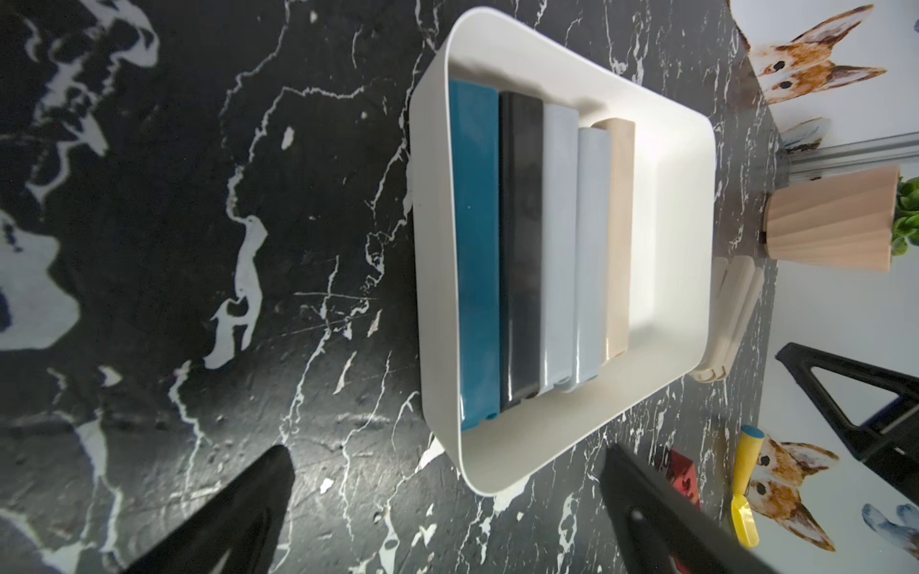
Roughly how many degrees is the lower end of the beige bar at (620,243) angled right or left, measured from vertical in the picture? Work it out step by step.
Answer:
Ends: lower (617,362); upper (622,116)
Result: 1 deg left
